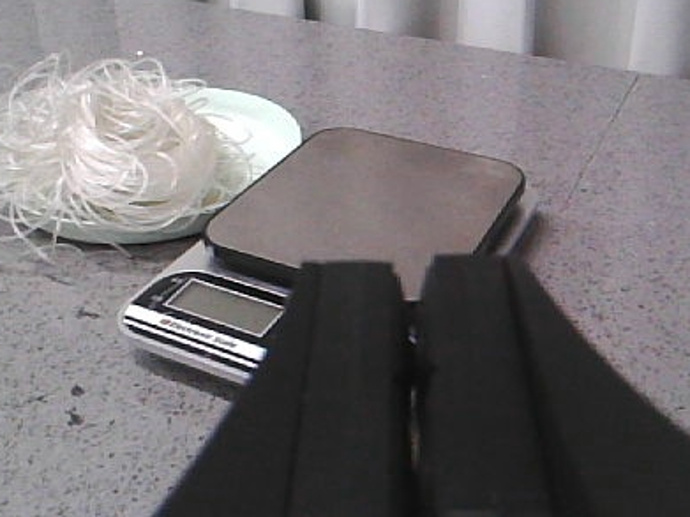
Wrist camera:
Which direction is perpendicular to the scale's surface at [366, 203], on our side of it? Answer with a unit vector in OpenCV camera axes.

[-0.03, -0.81, -0.59]

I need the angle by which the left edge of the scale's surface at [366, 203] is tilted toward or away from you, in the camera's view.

2° away from me.

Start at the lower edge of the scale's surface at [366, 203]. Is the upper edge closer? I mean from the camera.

Nope.

